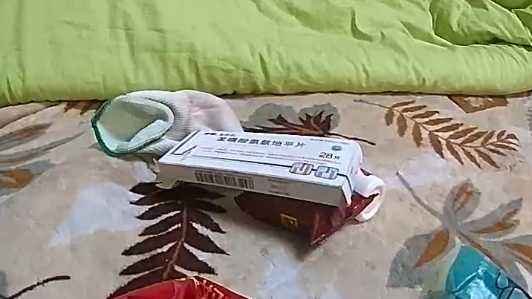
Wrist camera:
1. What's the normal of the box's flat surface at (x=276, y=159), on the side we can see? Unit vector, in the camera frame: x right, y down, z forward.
x=-0.09, y=-0.88, z=-0.47
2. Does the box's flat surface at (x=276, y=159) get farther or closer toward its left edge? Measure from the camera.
farther
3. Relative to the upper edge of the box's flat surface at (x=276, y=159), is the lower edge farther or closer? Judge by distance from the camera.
closer
